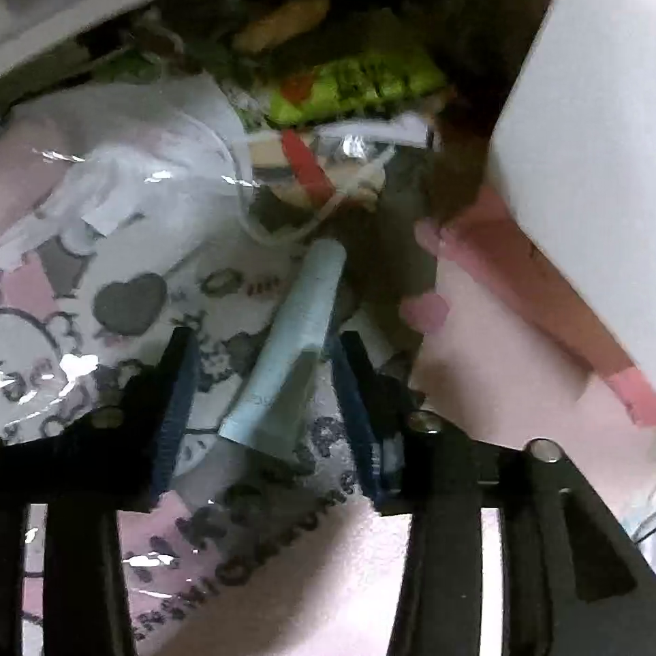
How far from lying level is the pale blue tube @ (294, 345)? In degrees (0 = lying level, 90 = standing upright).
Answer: 2 degrees
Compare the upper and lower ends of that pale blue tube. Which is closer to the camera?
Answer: lower
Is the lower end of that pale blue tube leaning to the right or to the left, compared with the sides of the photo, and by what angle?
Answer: left by 19 degrees
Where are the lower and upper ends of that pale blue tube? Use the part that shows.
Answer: (255, 450) and (330, 239)
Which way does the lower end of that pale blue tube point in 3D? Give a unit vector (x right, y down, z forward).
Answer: [-0.26, 0.87, -0.42]
